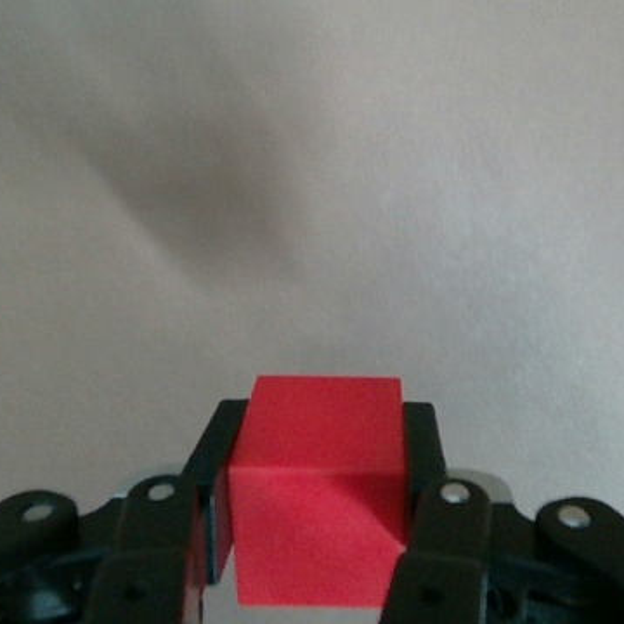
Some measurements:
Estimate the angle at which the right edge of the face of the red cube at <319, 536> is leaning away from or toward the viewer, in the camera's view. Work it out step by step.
Normal (right, down, forward): [-0.08, 0.40, -0.91]
Result: 4 deg toward
